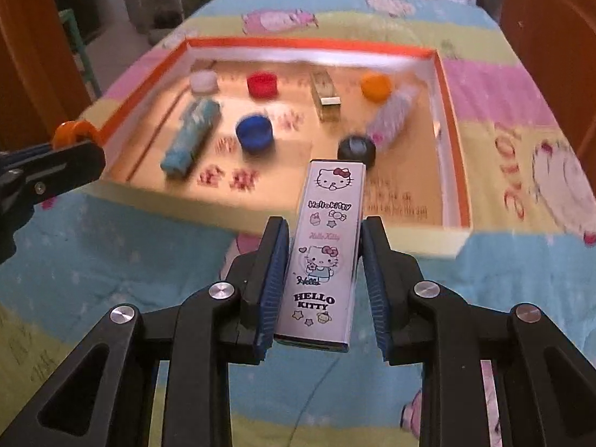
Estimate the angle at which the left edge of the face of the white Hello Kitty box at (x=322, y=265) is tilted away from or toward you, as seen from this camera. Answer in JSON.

{"direction": "away", "degrees": 2}

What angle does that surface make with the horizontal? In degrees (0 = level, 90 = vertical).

2°

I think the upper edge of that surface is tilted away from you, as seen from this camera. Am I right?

yes

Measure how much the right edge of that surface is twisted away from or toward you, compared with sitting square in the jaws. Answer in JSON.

{"direction": "toward", "degrees": 2}

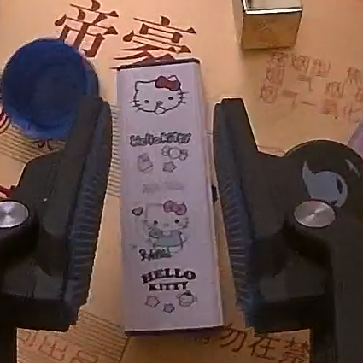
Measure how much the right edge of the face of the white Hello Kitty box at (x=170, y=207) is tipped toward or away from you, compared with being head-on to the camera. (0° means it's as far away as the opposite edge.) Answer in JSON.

{"direction": "toward", "degrees": 7}

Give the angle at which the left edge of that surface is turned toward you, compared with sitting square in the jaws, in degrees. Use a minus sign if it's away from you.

-7

